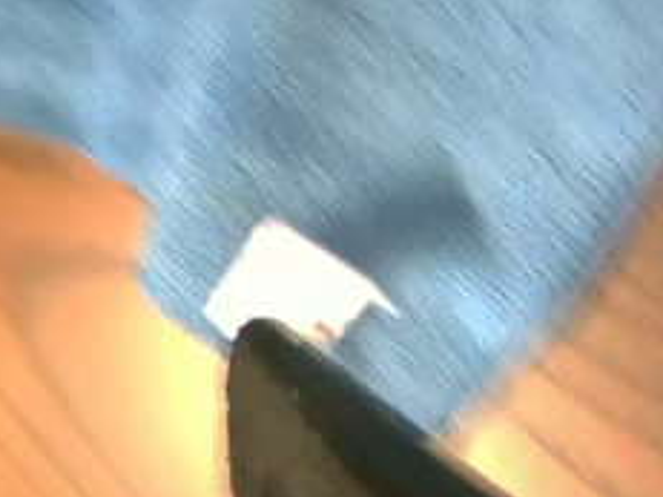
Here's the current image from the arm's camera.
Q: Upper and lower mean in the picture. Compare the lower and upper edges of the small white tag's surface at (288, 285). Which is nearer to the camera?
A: Upper
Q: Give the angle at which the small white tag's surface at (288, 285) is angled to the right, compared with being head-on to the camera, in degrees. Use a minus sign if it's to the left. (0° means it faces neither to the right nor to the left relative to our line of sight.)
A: -29
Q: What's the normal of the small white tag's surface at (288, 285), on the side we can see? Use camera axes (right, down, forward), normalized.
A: (-0.44, 0.16, -0.88)
